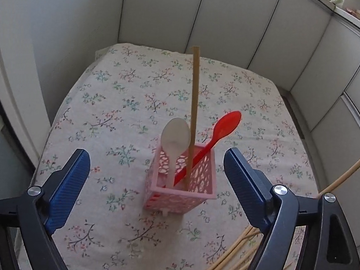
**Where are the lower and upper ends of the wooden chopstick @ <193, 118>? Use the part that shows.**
<187, 190> and <197, 46>

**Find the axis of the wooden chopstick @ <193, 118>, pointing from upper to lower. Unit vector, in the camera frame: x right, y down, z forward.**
(-0.05, 0.91, 0.41)

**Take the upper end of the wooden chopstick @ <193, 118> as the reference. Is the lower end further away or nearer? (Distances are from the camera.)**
further away

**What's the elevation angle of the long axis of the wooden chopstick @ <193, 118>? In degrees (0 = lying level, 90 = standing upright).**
59 degrees

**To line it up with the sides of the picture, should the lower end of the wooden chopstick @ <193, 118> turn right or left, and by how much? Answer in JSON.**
{"turn": "right", "degrees": 4}

